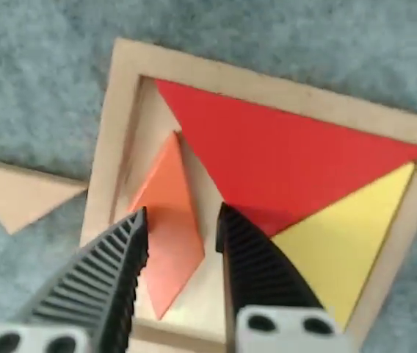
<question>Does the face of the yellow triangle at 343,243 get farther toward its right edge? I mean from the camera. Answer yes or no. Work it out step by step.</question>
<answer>Normal (right, down, forward): (0.09, 0.26, -0.96)
Result: Yes</answer>
